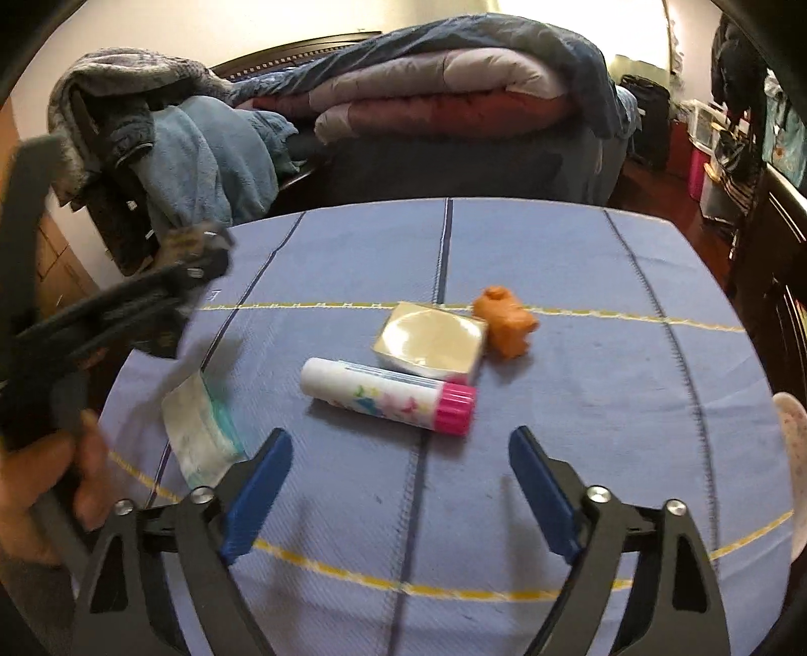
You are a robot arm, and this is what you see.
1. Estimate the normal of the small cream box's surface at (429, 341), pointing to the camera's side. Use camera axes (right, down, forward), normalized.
x=-0.14, y=-0.62, z=-0.77
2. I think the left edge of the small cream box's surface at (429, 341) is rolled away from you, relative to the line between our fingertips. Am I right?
Yes
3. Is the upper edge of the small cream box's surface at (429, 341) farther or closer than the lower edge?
Farther
